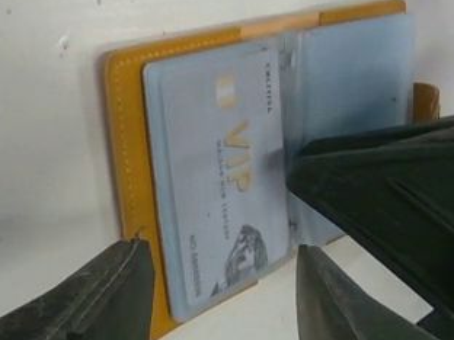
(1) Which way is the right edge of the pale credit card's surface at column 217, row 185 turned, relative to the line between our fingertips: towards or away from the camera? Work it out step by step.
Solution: Normal (right, down, forward): (0.67, 0.19, -0.72)
Line between the fingertips: (1.00, 0.00, -0.04)
Result: Away.
